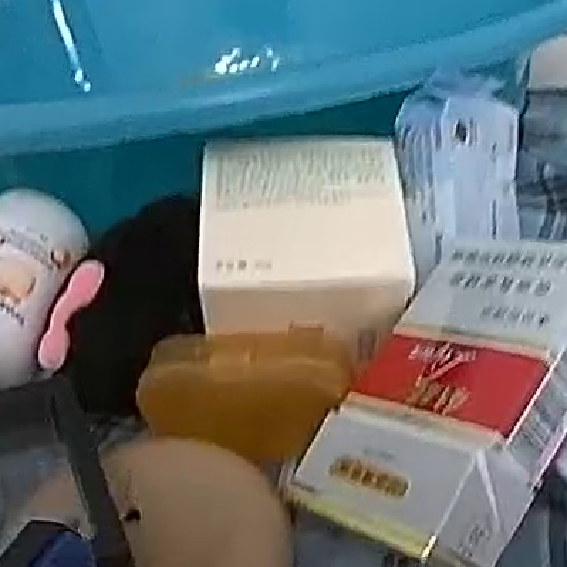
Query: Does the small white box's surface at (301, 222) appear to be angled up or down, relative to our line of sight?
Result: Up.
